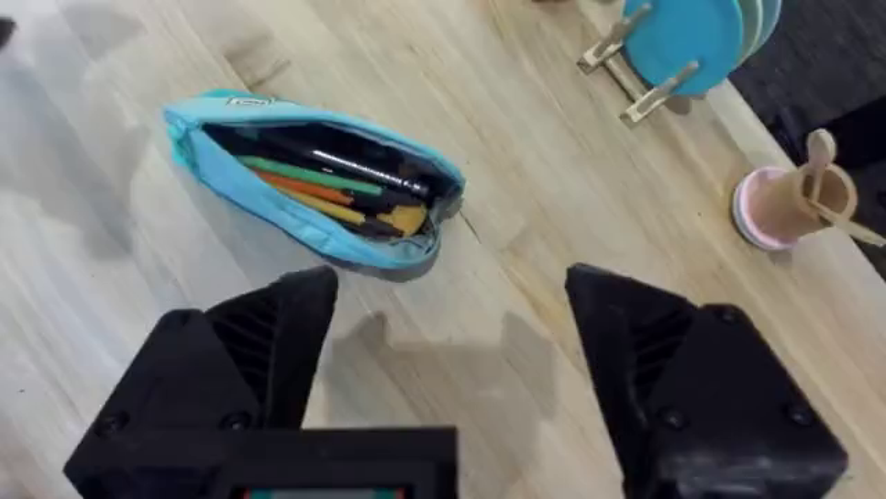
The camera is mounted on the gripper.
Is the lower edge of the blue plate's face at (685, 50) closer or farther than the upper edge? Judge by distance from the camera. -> farther
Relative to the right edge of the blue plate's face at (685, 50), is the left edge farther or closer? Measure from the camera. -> farther
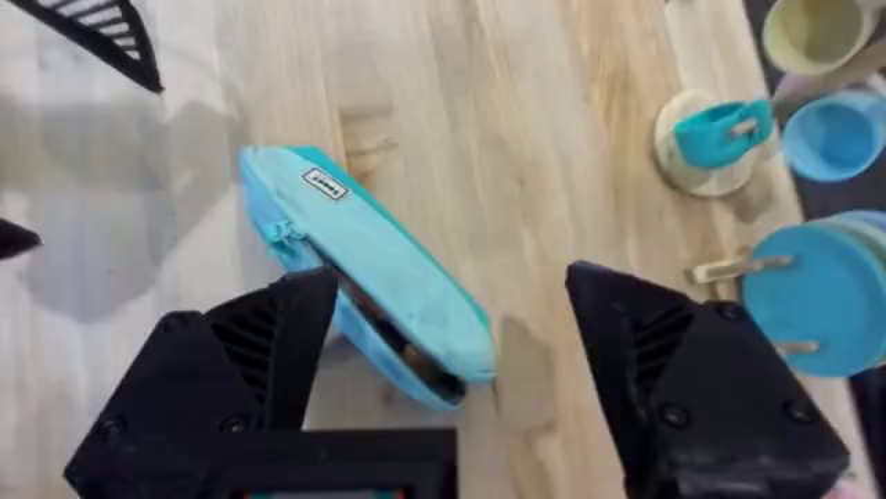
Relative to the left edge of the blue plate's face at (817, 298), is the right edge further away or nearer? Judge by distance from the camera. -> nearer
